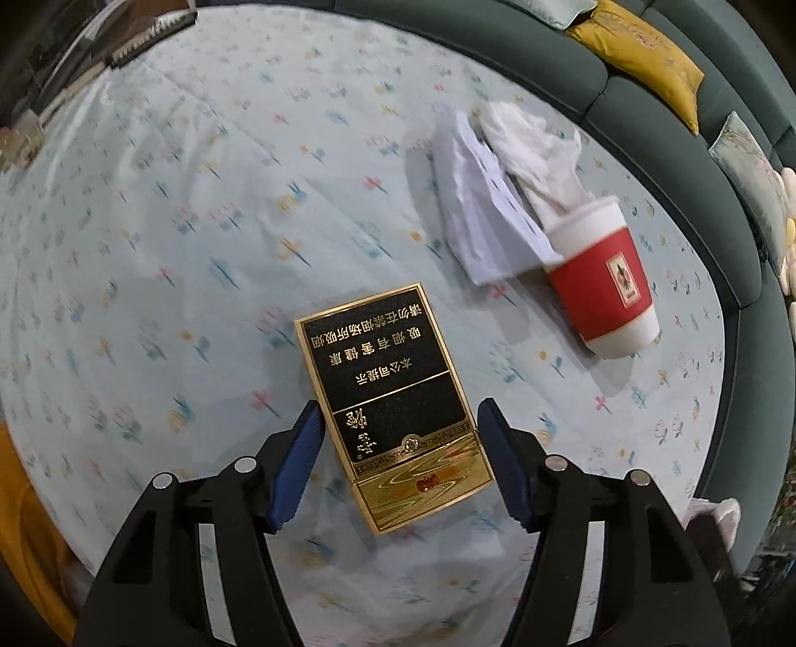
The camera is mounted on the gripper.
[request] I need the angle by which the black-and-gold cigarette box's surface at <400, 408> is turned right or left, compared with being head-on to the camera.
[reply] 8 degrees right
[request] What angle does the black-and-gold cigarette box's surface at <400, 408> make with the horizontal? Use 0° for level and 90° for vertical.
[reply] 1 degree
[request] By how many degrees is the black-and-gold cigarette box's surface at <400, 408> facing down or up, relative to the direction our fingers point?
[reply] 28 degrees up
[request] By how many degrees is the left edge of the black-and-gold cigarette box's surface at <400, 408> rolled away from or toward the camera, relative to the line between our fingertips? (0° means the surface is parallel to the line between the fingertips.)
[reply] 6 degrees toward the camera
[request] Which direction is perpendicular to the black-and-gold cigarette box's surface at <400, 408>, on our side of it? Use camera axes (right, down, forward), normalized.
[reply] x=0.12, y=-0.22, z=-0.97
